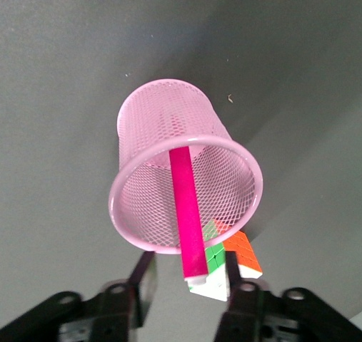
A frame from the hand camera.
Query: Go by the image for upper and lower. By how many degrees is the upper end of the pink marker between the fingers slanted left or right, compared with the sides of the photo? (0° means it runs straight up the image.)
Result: 9° left.
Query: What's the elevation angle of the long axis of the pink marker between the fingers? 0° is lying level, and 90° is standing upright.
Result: 69°.
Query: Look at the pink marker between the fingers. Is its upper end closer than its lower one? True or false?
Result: False.
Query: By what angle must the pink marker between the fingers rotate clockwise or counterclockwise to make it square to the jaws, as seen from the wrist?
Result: Turn it 12° clockwise.
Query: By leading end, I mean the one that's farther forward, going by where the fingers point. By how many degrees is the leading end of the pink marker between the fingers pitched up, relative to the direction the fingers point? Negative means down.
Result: 54
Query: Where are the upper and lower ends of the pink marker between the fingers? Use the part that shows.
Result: (177, 147) and (199, 284)
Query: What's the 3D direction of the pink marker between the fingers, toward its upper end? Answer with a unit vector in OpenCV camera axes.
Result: x=-0.13, y=-0.84, z=0.53
